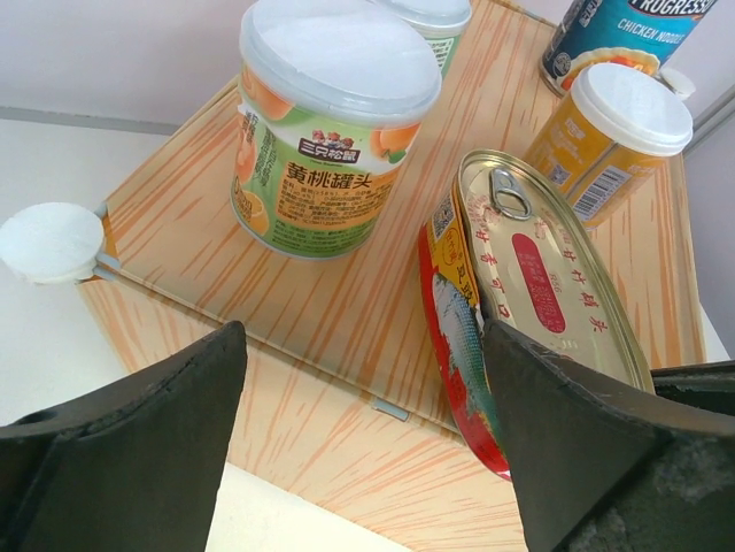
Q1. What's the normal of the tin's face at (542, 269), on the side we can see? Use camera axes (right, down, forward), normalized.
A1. x=0.29, y=-0.55, z=-0.78

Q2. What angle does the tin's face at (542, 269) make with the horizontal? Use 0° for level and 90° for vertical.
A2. 1 degree.

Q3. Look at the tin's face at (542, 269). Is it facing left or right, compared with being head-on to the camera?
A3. Right.

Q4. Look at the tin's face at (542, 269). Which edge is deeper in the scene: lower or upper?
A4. The upper edge.

